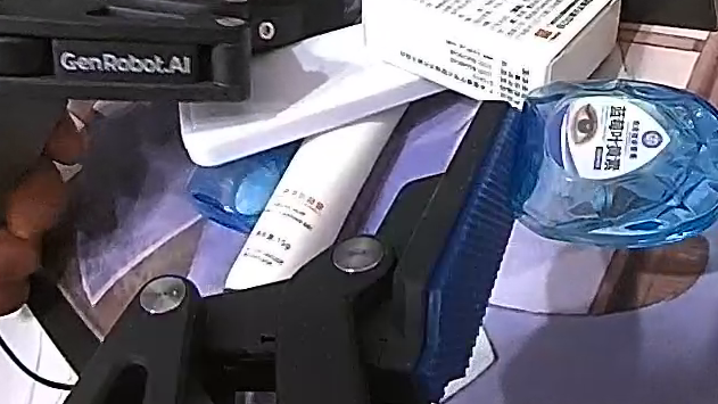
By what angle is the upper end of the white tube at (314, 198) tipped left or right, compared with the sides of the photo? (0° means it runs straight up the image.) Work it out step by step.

Ends: upper (395, 99); lower (236, 297)
Result: 39° right

